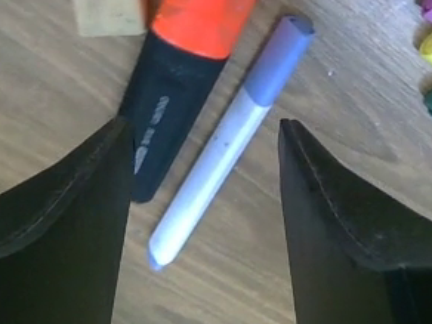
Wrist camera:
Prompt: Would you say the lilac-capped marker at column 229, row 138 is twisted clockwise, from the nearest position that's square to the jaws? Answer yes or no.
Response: yes

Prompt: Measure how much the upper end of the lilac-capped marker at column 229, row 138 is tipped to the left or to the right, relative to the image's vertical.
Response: 31° right

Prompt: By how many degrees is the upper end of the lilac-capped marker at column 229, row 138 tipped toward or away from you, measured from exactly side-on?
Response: 36° toward

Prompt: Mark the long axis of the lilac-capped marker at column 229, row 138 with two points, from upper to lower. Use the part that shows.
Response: column 302, row 16 and column 152, row 268

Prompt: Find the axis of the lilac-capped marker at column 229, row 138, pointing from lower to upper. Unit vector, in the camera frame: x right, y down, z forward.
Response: [0.42, -0.69, -0.59]

